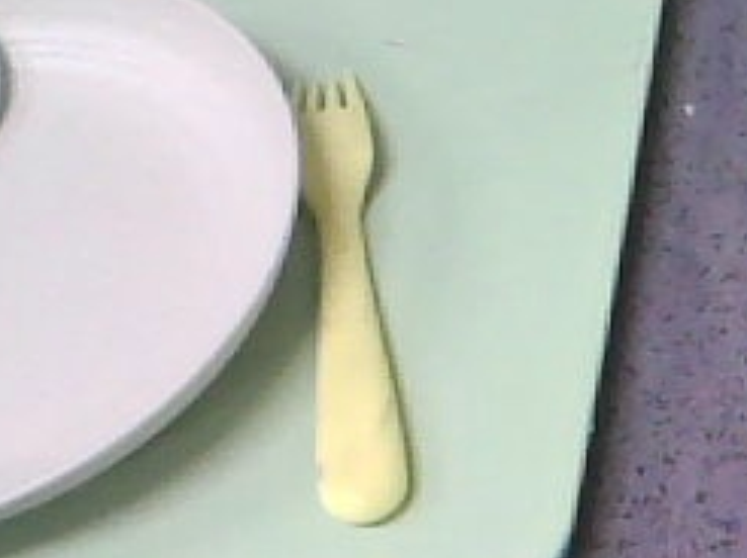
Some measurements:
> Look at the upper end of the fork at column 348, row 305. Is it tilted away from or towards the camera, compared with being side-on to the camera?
Away from the camera
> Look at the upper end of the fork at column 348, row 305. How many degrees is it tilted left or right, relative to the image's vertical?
5 degrees left
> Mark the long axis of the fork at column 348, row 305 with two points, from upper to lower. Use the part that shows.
column 326, row 77 and column 368, row 523
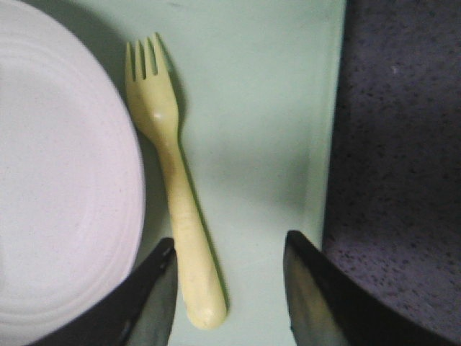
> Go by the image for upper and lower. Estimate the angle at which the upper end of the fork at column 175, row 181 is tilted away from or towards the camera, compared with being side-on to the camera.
4 degrees towards the camera
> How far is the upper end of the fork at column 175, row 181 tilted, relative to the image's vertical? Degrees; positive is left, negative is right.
15
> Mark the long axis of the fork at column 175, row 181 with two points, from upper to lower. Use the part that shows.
column 137, row 36 and column 213, row 328
